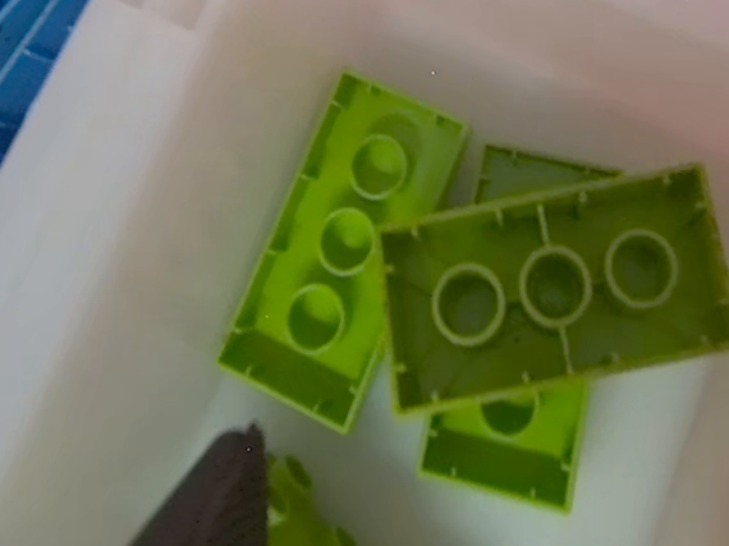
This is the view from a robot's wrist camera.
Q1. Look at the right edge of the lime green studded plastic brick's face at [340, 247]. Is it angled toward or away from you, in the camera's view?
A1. Toward.

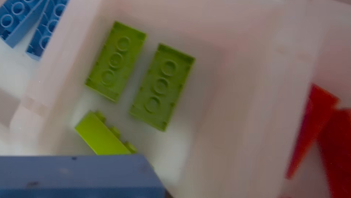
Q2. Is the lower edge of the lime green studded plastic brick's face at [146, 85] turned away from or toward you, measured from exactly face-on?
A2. Toward.

